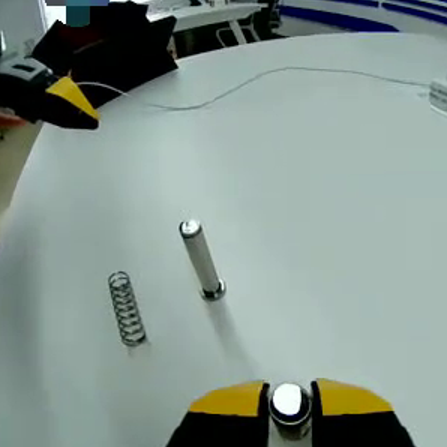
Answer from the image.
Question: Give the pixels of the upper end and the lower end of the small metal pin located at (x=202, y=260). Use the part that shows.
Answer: (x=188, y=220) and (x=217, y=299)

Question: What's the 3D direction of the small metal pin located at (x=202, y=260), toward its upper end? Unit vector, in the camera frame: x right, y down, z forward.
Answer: x=-0.17, y=-0.70, z=-0.69

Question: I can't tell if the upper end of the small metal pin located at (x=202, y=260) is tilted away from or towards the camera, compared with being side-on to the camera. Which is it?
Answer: towards

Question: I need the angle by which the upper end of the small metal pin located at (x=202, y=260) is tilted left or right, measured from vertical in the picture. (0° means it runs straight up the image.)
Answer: 20 degrees left

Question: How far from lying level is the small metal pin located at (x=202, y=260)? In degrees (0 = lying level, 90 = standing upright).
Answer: 89 degrees

